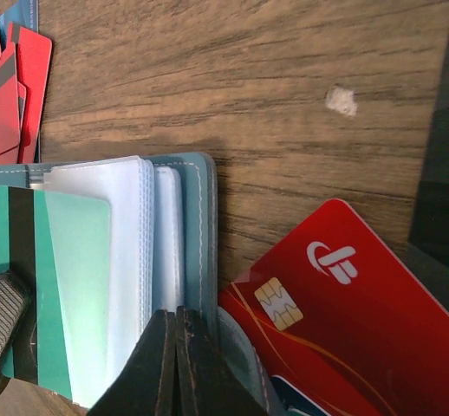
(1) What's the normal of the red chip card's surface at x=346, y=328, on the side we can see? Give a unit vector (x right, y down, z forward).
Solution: (-0.60, 0.09, -0.80)
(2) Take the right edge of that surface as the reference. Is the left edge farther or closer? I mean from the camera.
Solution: farther
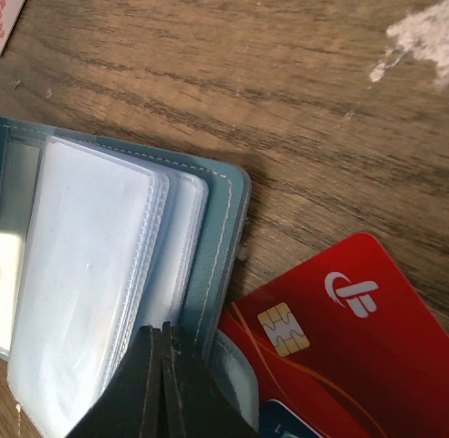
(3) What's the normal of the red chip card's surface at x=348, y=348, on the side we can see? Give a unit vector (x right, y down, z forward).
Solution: (-0.47, 0.00, -0.88)
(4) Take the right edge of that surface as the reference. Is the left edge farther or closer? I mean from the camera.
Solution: farther
